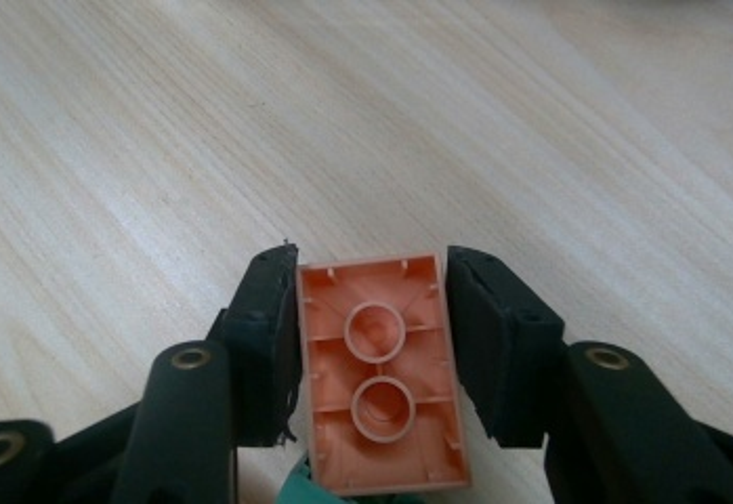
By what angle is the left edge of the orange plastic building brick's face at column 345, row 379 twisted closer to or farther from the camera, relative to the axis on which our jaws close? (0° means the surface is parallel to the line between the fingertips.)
2° closer.
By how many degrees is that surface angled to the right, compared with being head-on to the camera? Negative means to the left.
4
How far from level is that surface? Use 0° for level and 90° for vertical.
10°.
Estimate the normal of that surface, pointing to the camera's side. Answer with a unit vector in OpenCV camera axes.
x=0.12, y=-0.26, z=-0.96
